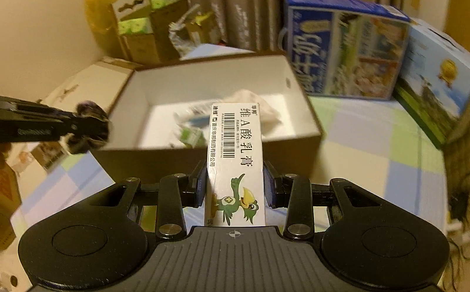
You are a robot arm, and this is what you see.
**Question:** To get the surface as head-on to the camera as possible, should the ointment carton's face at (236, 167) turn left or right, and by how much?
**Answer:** turn it 2° right

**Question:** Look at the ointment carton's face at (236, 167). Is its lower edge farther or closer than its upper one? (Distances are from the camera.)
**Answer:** closer

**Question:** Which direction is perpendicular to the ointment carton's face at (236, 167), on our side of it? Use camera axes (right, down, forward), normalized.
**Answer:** [-0.04, -0.49, -0.87]

